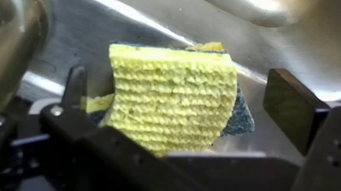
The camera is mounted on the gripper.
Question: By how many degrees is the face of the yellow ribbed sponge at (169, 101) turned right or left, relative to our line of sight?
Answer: right by 7 degrees

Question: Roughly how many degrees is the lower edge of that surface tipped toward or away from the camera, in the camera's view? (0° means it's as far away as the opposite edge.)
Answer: away by 34 degrees

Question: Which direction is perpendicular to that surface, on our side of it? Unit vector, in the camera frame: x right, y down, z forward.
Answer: x=0.11, y=0.54, z=-0.84

